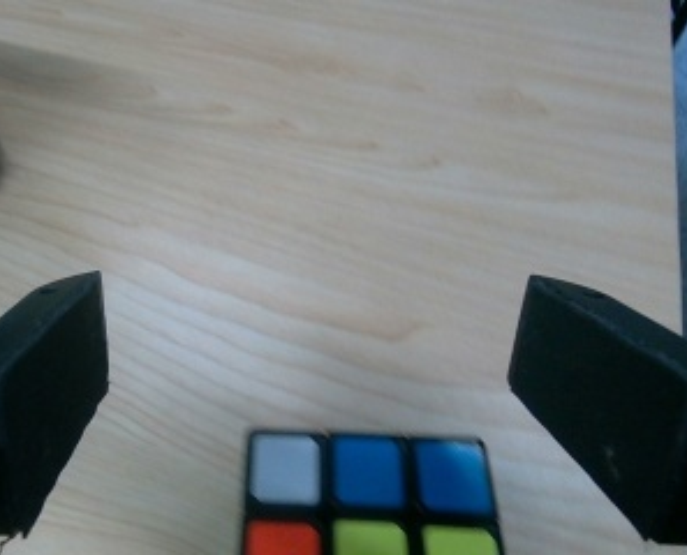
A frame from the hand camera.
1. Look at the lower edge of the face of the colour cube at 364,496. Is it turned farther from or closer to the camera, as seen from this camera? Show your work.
Normal (right, down, forward): (0.11, -0.57, -0.82)
Result: Closer.
